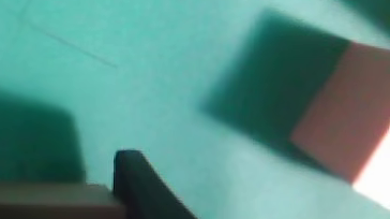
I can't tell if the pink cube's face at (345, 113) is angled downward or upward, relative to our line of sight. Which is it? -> upward
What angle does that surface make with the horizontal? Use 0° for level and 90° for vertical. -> 87 degrees
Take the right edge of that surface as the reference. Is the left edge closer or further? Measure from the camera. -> further
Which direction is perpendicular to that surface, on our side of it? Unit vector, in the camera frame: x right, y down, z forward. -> [-0.80, -0.45, -0.38]
